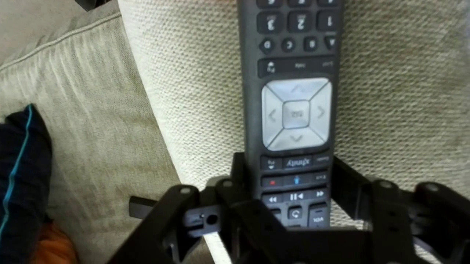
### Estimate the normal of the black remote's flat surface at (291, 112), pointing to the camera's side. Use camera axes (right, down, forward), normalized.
[0.10, 0.30, -0.95]

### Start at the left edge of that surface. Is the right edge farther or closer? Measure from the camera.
farther

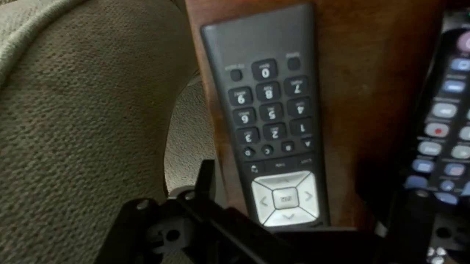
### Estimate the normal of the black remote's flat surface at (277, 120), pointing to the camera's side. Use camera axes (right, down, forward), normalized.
[-0.08, 0.36, -0.93]

